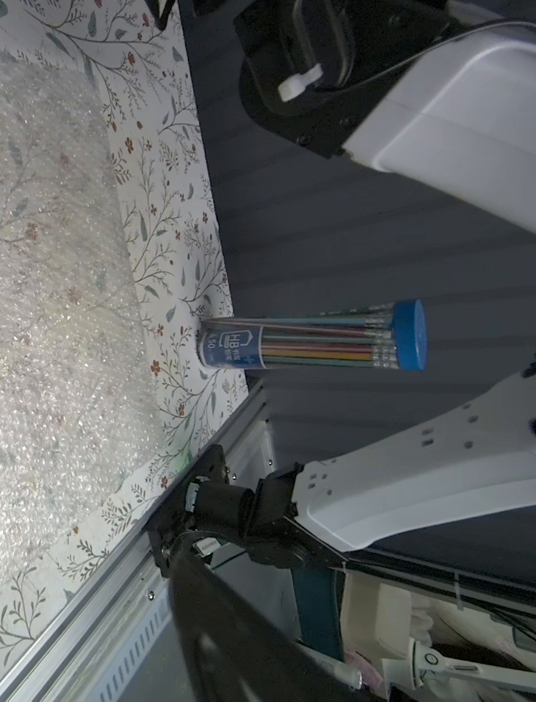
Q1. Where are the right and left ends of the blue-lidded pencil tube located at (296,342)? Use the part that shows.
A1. (426,335) and (197,347)

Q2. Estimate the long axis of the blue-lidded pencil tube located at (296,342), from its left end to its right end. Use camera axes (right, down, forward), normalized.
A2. x=0.96, y=-0.04, z=-0.29

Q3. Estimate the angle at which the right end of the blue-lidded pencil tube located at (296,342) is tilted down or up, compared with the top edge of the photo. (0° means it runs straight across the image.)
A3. 3° up

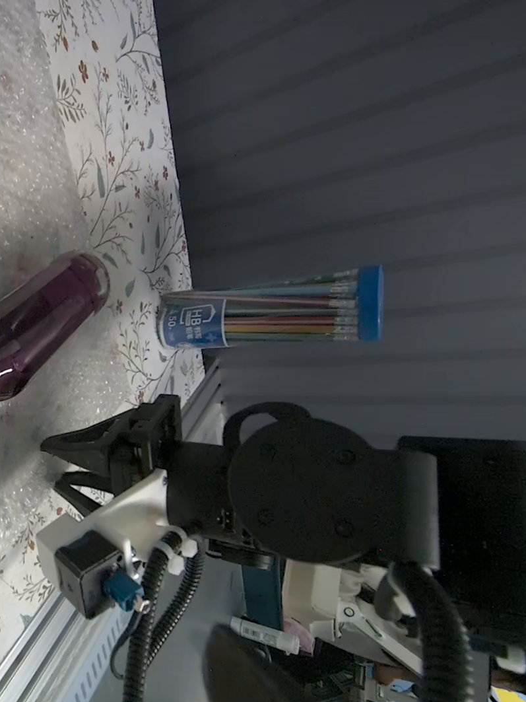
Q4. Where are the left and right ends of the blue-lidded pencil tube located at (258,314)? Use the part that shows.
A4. (158,326) and (383,300)

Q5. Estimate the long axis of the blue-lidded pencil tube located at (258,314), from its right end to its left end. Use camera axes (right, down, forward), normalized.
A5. x=-0.98, y=0.05, z=0.18

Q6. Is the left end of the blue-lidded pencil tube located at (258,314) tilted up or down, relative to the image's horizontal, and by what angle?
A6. 7° down

